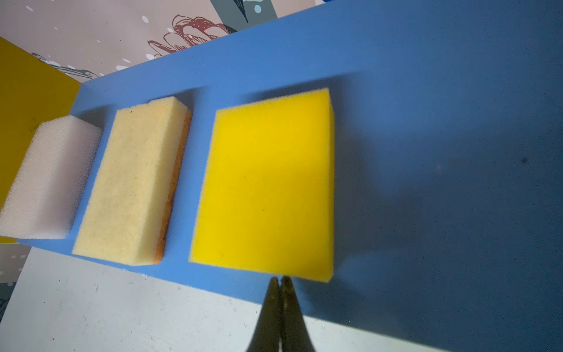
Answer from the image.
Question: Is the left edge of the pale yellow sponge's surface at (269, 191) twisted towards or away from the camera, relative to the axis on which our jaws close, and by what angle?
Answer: Away by 21°

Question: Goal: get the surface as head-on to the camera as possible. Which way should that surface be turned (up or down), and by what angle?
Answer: Turn it down by 12°

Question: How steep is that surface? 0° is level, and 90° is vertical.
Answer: 1°

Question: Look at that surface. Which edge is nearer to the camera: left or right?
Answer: Right

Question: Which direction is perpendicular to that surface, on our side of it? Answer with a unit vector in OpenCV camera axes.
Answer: (-0.35, -0.25, -0.90)

